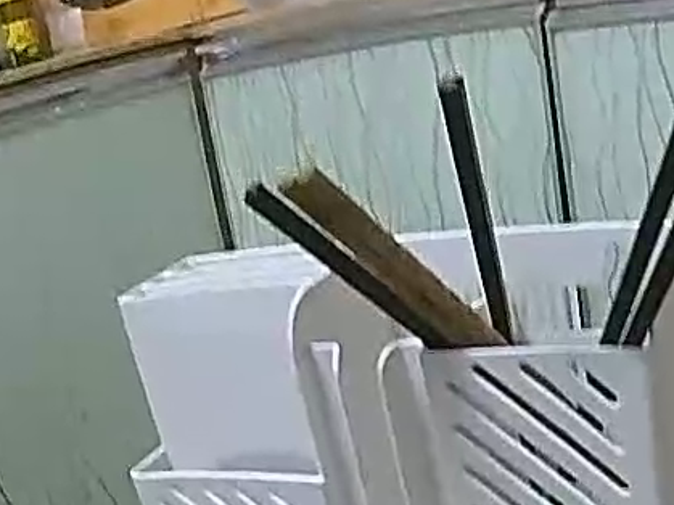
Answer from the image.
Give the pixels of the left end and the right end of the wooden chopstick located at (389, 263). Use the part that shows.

(293, 171) and (485, 356)

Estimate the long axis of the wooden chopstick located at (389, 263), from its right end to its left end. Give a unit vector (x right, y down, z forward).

x=-0.67, y=-0.62, z=-0.41

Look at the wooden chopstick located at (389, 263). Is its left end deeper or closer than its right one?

closer

